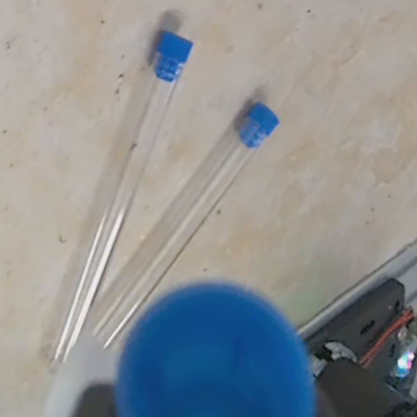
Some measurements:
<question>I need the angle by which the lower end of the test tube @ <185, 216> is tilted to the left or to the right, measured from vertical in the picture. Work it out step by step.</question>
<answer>Ends: lower <99, 338>; upper <265, 103>
Result: left by 35 degrees</answer>
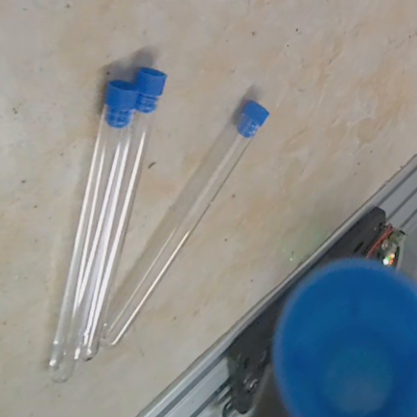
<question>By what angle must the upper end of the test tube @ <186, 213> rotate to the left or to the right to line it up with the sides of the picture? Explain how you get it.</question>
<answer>Ends: upper <258, 102>; lower <105, 338>
Result: turn it left by 33 degrees</answer>
